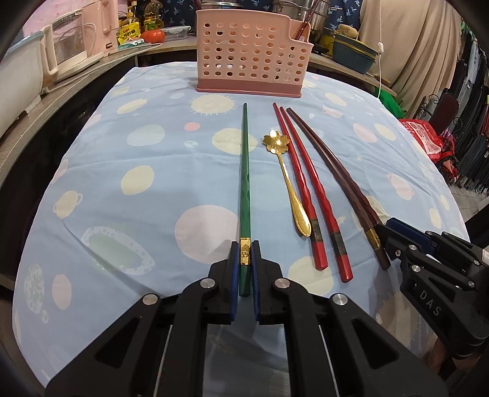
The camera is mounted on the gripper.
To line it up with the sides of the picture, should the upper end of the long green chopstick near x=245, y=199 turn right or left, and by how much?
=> 0°
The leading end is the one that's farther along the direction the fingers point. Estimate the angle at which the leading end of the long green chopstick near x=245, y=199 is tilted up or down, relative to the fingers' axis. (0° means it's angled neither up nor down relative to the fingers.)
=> 38° up
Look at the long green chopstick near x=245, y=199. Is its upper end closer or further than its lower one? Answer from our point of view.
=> further
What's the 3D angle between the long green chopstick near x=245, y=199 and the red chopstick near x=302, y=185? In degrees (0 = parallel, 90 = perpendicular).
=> 3°
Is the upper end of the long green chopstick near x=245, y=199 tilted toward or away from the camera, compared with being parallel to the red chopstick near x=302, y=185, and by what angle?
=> 0°
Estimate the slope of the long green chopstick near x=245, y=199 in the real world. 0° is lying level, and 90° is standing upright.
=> 1°
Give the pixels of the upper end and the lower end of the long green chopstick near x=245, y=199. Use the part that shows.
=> x=244, y=103 and x=245, y=296
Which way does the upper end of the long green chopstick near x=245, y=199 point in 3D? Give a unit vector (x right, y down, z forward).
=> x=0.00, y=-0.81, z=0.59
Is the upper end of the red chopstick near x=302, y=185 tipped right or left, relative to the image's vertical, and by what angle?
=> 17° left
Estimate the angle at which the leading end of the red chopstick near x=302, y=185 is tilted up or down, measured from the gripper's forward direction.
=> 39° up
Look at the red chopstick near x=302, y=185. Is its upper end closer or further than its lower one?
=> further
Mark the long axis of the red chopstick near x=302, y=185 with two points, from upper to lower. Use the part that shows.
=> x=273, y=102 and x=323, y=269
